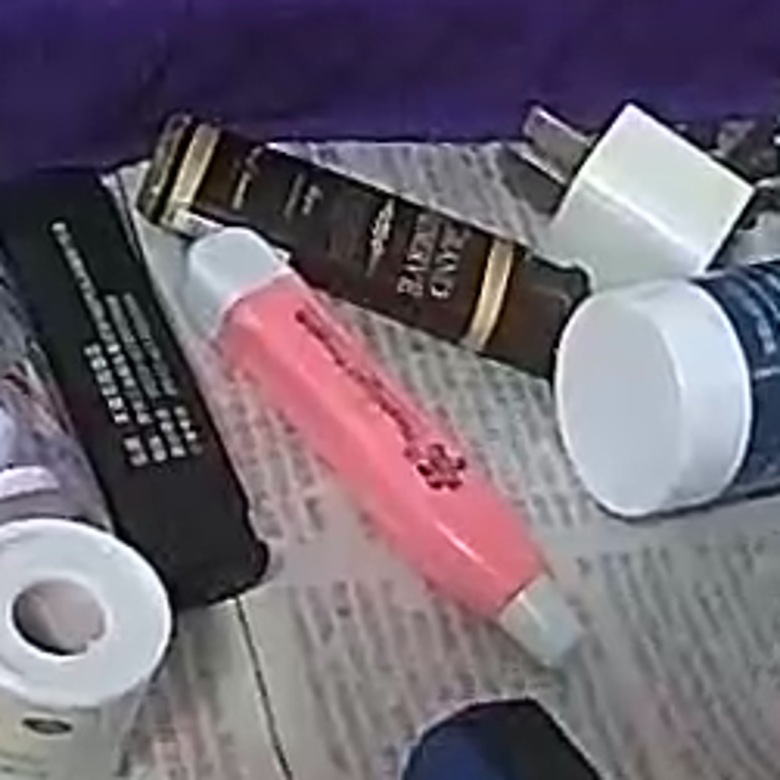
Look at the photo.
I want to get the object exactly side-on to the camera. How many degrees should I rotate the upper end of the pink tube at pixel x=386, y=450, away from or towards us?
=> turn it 14 degrees towards us
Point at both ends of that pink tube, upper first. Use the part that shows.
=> x=194, y=243 and x=573, y=659
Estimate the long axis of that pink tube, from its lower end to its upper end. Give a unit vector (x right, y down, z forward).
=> x=-0.67, y=-0.70, z=0.26
